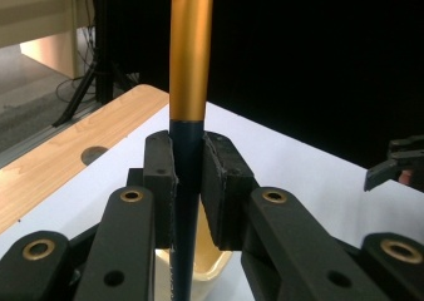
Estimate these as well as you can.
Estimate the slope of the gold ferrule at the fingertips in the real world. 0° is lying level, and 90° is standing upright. 69°
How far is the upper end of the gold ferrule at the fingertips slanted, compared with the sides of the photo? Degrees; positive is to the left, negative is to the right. -2
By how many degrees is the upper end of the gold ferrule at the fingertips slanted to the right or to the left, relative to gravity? to the left by 9°
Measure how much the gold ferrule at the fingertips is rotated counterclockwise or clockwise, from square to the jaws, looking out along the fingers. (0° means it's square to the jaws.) 0°
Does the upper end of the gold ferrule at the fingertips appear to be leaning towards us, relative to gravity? no
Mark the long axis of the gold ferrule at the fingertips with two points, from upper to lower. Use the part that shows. [192, 0] and [188, 120]
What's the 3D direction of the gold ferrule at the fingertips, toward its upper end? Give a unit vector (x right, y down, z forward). [0.07, -0.94, -0.34]
